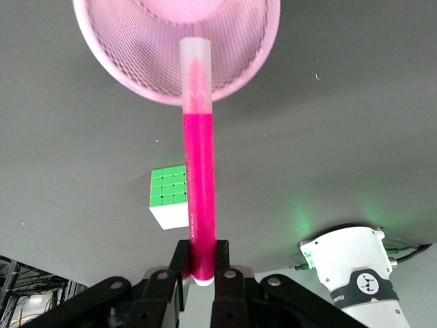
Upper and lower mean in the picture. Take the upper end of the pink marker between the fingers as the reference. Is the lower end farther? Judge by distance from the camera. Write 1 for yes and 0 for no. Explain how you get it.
Ends: lower column 206, row 285; upper column 194, row 37
Axis, upper to lower (right, down, forward): [0.03, 0.98, 0.22]
Result: 1
